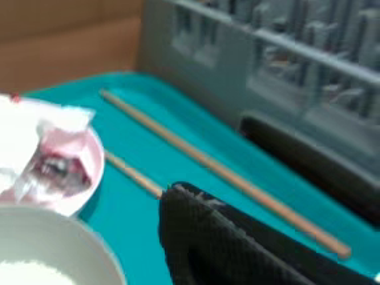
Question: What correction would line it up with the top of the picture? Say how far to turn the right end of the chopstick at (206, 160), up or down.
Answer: turn it 33° up

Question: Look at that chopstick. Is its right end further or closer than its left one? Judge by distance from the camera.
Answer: closer

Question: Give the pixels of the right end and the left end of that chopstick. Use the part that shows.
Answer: (350, 255) and (101, 91)

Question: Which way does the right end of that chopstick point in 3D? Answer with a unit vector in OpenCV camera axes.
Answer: x=0.70, y=0.48, z=-0.53

